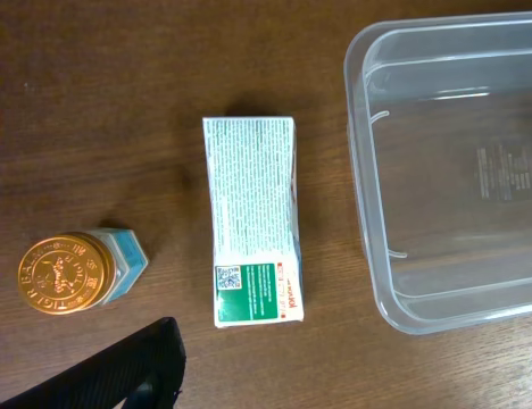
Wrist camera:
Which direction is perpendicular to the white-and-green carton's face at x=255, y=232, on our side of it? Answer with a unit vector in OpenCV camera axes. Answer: (-0.09, 0.02, -1.00)
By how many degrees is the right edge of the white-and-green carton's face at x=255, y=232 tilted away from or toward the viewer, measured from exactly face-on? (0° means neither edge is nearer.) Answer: 7 degrees toward
